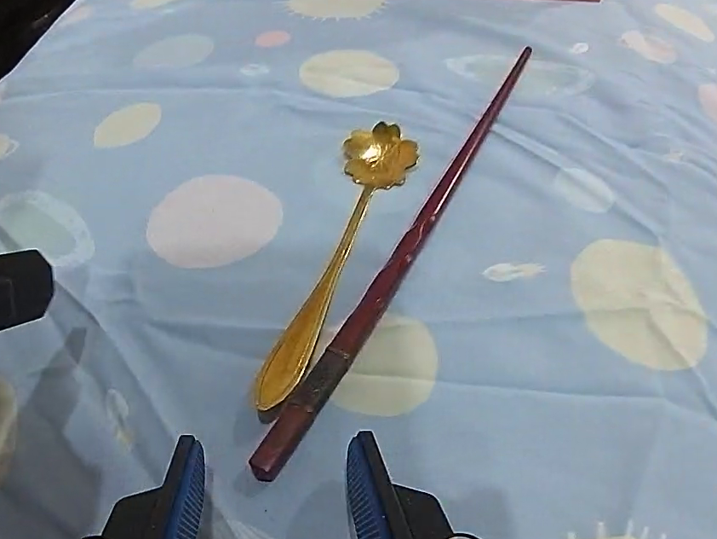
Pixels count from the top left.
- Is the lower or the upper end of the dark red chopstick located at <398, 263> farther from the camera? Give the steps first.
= Ends: lower <254, 476>; upper <530, 47>
Axis, upper to lower (right, down, forward): x=-0.49, y=0.70, z=-0.53
Result: the upper end
